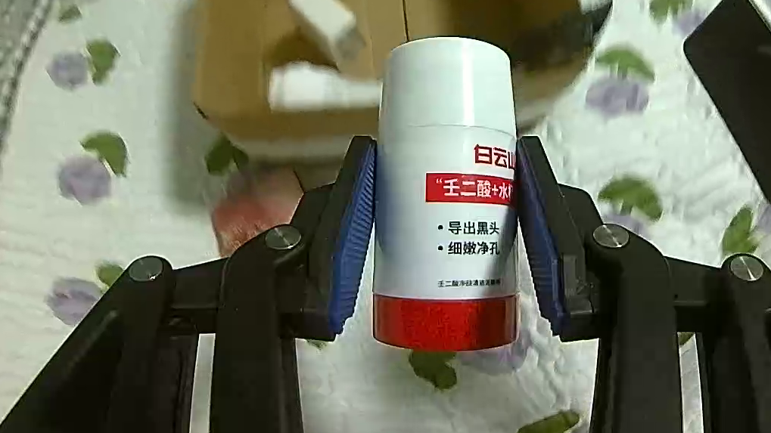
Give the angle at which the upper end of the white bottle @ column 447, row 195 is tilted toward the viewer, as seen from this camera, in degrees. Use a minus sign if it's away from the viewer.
-8
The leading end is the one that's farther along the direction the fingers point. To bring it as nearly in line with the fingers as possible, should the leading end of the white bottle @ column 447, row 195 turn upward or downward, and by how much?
Turn it downward by 47 degrees
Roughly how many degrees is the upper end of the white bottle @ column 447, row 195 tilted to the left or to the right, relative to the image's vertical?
To the right by 1 degree
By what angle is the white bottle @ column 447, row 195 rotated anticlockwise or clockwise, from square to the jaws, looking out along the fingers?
Clockwise by 2 degrees
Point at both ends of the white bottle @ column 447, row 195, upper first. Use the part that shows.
column 449, row 38 and column 444, row 350
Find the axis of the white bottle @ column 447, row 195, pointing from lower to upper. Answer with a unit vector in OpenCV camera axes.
x=0.05, y=-1.00, z=0.08
